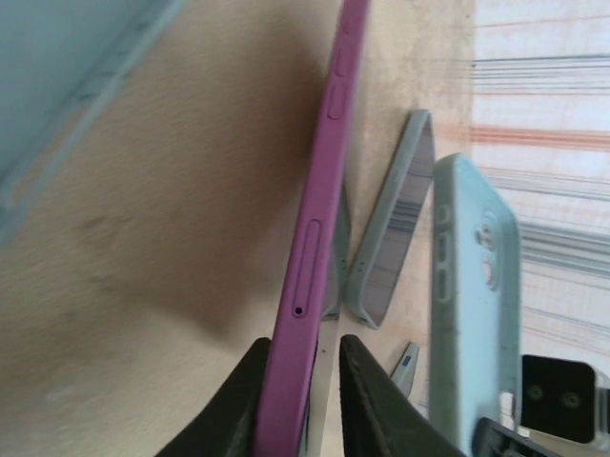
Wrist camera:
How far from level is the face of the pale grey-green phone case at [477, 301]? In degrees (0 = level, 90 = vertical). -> 21°
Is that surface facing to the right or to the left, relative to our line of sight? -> Right
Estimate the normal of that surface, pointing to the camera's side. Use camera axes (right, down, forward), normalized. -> [0.76, -0.11, -0.65]
